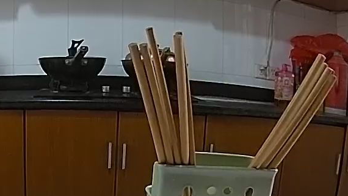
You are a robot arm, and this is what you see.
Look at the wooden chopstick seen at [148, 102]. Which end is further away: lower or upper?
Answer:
lower
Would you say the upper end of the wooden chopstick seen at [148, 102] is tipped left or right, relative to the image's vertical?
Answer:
left
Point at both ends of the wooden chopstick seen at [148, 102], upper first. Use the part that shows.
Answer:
[132, 43] and [163, 163]
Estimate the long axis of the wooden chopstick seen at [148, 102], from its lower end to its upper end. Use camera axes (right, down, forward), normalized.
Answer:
(-0.17, -0.85, -0.49)
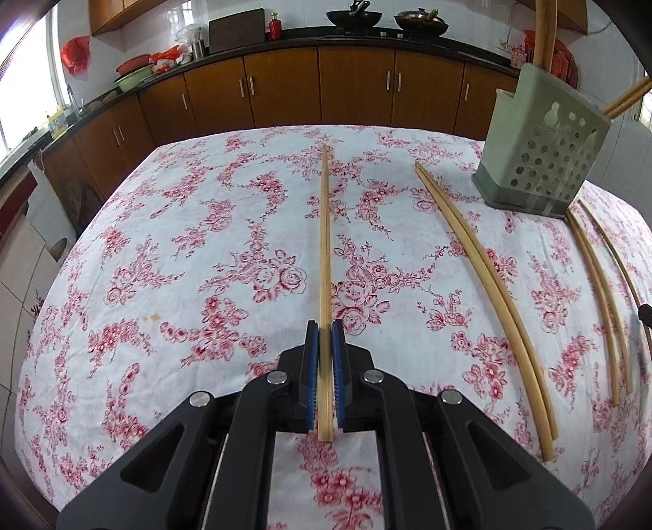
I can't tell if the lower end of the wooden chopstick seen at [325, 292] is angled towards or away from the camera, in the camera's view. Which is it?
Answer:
towards
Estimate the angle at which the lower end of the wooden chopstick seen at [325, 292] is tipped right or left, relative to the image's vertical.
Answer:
0 deg
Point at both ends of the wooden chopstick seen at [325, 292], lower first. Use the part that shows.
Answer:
[325, 441] and [324, 142]
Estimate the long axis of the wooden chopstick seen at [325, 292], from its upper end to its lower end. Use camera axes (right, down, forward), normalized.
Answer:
(0.00, 0.79, -0.61)
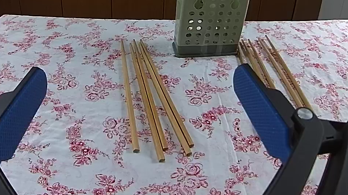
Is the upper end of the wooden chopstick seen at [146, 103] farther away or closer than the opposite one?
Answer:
farther away
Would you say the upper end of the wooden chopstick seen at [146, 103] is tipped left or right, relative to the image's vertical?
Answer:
left
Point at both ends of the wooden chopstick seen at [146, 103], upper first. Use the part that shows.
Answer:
[130, 43] and [162, 162]
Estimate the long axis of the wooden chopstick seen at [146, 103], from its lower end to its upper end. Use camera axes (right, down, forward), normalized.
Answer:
(-0.28, -0.67, 0.69)
